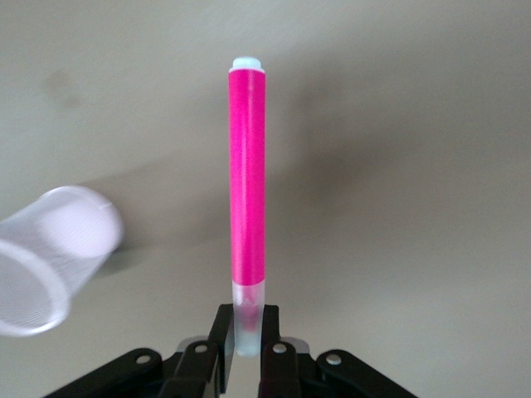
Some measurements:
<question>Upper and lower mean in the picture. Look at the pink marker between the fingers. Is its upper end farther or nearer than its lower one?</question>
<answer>nearer</answer>
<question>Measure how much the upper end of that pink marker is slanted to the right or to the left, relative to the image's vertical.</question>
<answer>0 degrees</answer>
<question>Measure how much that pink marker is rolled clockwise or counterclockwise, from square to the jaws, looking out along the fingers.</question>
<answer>CW by 2 degrees</answer>
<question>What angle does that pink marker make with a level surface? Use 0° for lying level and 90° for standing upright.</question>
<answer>14 degrees</answer>
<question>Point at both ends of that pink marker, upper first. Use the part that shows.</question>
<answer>(247, 57) and (248, 355)</answer>
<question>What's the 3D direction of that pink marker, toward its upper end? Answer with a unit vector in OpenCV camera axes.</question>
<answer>[0.01, -0.97, -0.24]</answer>
